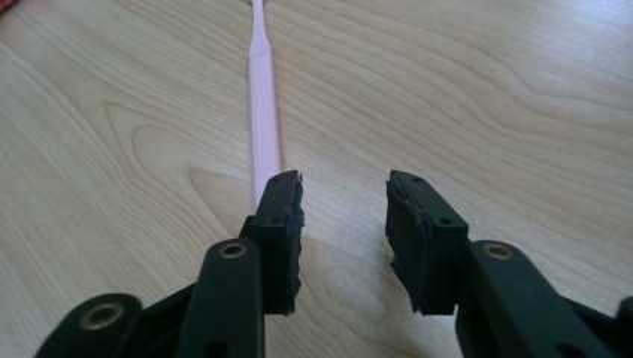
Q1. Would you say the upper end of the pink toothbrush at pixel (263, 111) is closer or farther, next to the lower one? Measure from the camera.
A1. farther

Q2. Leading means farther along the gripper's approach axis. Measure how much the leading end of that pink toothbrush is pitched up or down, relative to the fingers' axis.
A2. 45 deg up

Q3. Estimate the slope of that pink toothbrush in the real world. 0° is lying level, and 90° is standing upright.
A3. 0 deg

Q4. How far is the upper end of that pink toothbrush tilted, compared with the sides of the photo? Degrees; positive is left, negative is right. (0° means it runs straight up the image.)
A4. 2

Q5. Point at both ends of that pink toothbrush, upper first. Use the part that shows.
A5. (259, 0) and (266, 209)

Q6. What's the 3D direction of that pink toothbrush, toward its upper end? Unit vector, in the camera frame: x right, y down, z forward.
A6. [-0.10, -0.88, 0.47]

